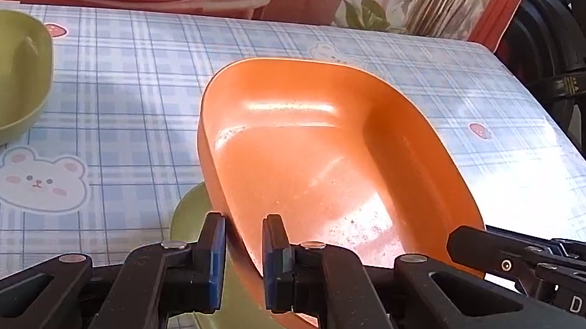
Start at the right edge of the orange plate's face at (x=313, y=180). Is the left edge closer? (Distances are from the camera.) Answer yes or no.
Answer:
yes
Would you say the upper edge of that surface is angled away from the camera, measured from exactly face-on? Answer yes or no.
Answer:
yes
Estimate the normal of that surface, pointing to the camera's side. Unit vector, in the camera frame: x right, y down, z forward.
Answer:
[0.46, -0.55, -0.70]
